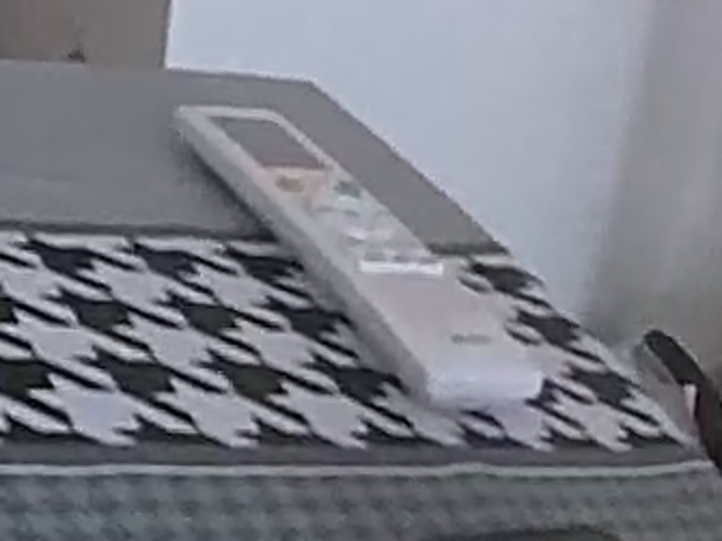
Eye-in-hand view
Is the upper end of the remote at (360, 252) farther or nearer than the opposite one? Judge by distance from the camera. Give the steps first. Ends: upper (191, 92); lower (516, 424)
Axis, lower to upper (right, down, forward): (-0.51, -0.48, 0.71)
Result: farther
